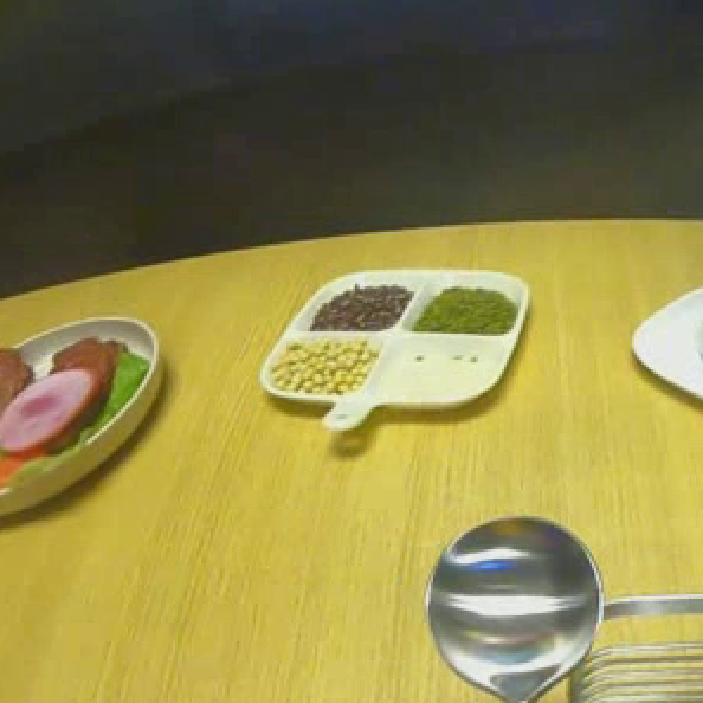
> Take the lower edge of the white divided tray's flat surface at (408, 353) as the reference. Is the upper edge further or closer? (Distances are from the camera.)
Further
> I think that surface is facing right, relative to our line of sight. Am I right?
No
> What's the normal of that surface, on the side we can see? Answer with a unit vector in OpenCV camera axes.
[-0.16, -0.83, -0.54]
